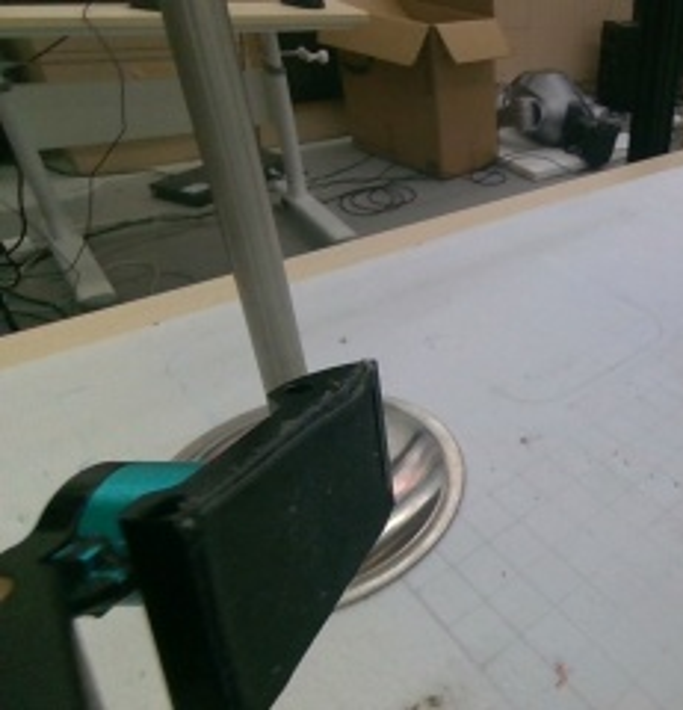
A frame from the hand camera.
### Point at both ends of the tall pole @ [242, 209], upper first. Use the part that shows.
[194, 0] and [284, 388]

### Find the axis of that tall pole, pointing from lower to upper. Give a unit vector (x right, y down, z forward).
(-0.13, -0.83, -0.55)

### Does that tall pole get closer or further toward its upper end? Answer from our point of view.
closer

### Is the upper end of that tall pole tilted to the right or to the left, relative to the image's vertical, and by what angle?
13° left

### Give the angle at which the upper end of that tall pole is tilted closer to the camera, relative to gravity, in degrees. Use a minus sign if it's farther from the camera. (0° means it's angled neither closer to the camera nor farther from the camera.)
-1

